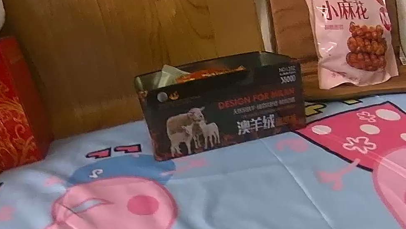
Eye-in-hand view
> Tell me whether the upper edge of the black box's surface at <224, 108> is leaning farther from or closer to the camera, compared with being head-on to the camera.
Closer to the camera
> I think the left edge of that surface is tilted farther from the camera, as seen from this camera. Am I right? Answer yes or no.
No
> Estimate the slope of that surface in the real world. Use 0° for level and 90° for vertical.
86 degrees
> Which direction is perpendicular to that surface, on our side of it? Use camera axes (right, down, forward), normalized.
x=0.24, y=0.25, z=-0.94
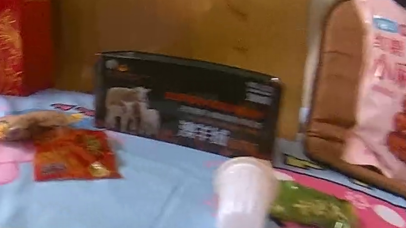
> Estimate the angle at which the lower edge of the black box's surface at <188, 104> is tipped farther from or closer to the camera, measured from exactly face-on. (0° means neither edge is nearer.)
Farther from the camera by 7 degrees
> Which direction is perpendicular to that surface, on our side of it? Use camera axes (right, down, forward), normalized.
x=-0.14, y=0.15, z=-0.98
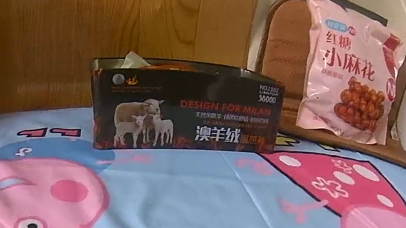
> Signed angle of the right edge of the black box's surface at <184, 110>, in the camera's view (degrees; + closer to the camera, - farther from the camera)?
-15
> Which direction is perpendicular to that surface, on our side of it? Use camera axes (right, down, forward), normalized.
x=0.30, y=0.26, z=-0.92
